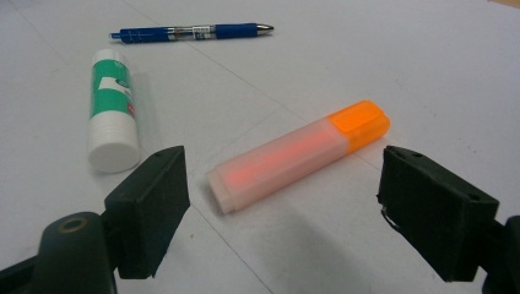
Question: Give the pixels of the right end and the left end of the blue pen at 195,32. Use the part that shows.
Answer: 272,29 and 110,36

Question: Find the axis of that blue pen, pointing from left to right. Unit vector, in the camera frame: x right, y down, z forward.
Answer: [0.99, -0.07, 0.07]

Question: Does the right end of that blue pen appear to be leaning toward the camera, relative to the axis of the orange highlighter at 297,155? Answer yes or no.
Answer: yes

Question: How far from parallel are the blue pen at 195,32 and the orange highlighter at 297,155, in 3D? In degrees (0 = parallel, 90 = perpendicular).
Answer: 23°

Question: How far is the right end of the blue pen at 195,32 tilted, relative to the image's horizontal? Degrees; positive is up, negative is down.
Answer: 3

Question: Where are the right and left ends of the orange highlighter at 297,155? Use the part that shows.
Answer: 385,113 and 214,194

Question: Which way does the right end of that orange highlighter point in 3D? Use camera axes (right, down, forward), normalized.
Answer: [0.88, -0.39, 0.28]

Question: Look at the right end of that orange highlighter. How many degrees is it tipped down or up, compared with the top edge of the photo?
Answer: up by 25°

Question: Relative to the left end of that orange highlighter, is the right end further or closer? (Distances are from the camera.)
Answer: further

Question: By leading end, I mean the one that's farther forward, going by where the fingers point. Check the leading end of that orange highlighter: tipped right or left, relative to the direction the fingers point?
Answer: right

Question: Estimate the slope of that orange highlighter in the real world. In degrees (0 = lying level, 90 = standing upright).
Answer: 2°

